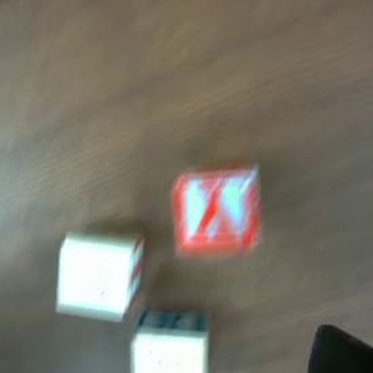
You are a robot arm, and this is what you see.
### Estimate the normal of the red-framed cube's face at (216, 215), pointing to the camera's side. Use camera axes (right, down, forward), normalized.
(-0.08, 0.08, -0.99)

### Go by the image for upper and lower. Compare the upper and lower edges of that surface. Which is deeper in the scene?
The lower edge

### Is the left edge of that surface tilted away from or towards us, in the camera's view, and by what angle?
Away from us by 1 degree

